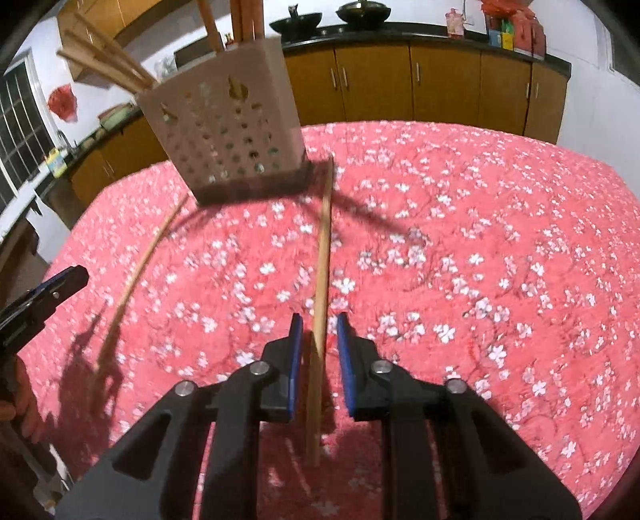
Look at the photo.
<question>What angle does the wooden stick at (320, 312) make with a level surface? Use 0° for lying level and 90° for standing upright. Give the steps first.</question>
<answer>Ends: lower (310, 465); upper (329, 156)
Axis, upper to lower (right, down, forward): (-0.05, 0.79, -0.61)
Up: (-0.17, -0.61, -0.77)
Result: 0°</answer>
